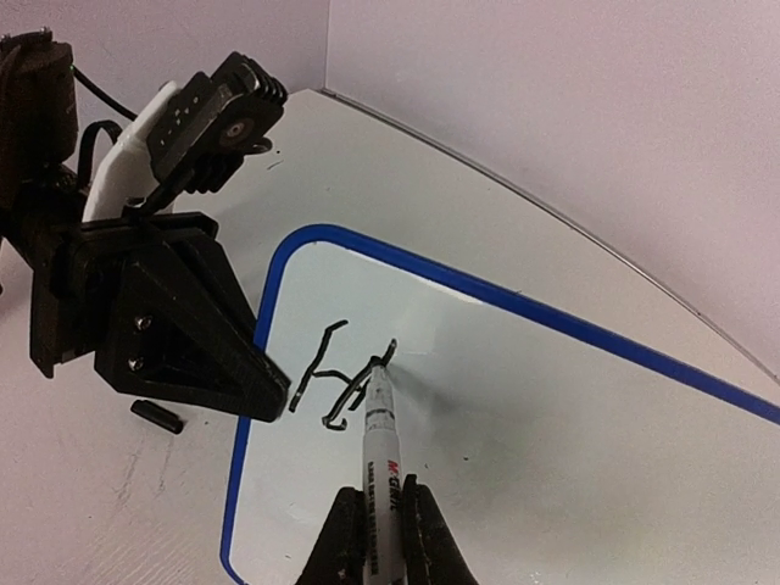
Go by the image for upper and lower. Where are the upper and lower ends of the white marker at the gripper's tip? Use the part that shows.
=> <378, 364> and <388, 584>
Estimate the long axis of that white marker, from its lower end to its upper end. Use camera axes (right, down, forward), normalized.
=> (-0.05, -0.37, 0.93)
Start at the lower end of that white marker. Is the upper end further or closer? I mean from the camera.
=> further
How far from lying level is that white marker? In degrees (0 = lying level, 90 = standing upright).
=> 28°
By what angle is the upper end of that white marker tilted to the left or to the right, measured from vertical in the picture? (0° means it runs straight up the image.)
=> to the left by 3°
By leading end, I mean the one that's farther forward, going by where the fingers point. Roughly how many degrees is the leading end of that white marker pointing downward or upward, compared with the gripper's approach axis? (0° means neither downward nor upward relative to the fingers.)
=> downward by 5°
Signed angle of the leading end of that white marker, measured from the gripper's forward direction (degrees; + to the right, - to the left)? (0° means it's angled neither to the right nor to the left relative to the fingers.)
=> -2
